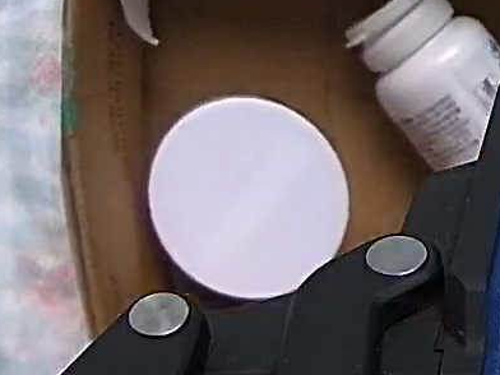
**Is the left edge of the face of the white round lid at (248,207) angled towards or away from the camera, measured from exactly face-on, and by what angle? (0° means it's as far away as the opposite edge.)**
4 degrees towards

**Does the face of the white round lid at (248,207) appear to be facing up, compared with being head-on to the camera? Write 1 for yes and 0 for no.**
0

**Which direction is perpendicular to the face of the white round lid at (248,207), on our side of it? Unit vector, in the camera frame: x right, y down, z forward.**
x=0.07, y=0.13, z=-0.99

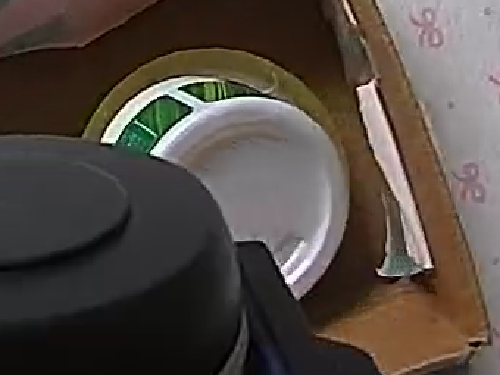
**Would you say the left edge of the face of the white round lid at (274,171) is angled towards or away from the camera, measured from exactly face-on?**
Towards

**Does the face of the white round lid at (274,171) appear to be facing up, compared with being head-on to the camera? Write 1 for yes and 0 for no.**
0

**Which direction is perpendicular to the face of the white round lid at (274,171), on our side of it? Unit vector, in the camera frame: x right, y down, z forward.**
x=0.24, y=0.29, z=-0.93

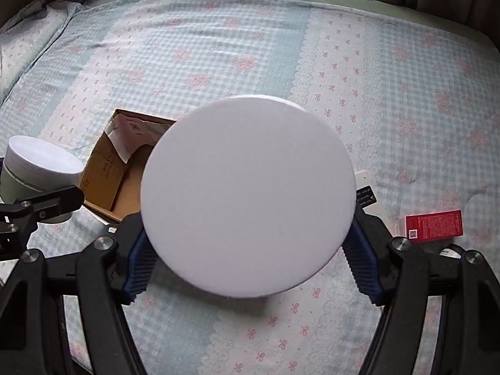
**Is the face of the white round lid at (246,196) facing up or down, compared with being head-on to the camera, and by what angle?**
5 degrees up

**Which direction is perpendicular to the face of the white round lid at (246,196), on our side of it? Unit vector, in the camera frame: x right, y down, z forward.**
x=-0.06, y=-0.12, z=-0.99

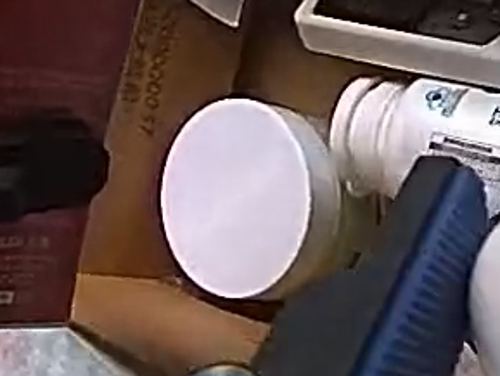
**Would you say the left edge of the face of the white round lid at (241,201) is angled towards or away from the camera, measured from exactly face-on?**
Away

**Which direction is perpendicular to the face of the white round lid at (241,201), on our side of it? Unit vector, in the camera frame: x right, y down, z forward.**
x=-0.59, y=-0.07, z=-0.80

